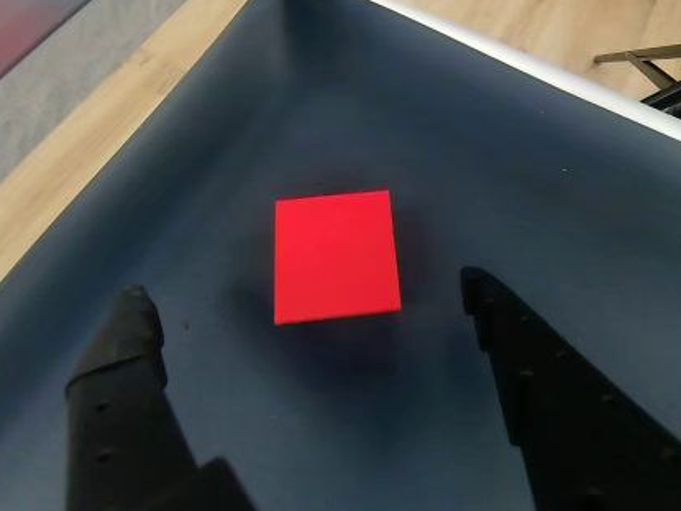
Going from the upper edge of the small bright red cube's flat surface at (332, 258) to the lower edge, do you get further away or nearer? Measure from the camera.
Nearer
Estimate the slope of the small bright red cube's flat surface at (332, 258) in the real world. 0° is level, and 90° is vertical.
1 deg
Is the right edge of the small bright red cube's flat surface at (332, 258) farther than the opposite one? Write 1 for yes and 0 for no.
0
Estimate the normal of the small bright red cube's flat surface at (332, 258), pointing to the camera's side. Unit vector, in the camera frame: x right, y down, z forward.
[-0.15, -0.16, -0.98]
